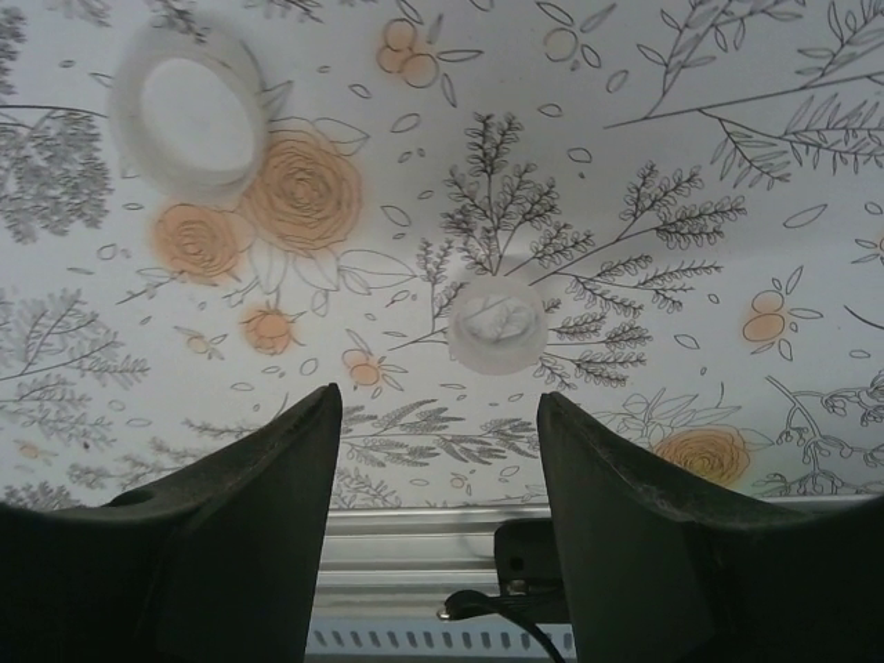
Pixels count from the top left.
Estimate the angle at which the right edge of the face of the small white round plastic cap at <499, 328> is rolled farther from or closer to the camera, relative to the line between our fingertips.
Closer by 5 degrees

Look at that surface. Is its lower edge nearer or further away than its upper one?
Further away

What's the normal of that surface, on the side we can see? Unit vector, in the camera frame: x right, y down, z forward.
(-0.09, 0.54, -0.84)

